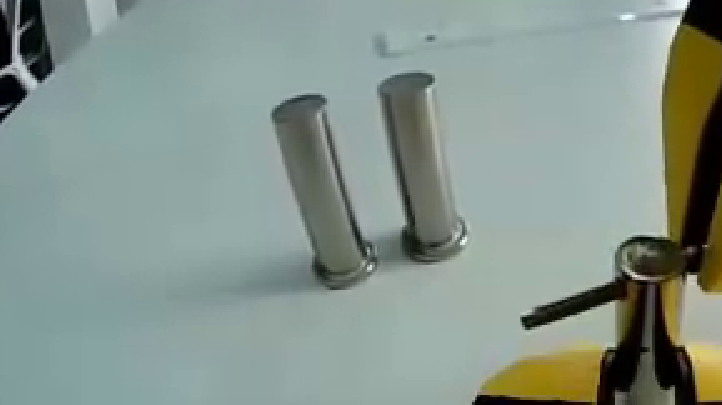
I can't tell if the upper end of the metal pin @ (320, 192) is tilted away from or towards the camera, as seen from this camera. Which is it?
towards the camera
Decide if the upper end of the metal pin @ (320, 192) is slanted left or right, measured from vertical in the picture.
left
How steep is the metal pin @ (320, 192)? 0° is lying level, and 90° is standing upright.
90°
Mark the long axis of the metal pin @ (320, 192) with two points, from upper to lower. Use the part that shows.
(296, 96) and (351, 285)
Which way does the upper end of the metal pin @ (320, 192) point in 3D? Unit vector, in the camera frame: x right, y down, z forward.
x=-0.21, y=-0.82, z=-0.53
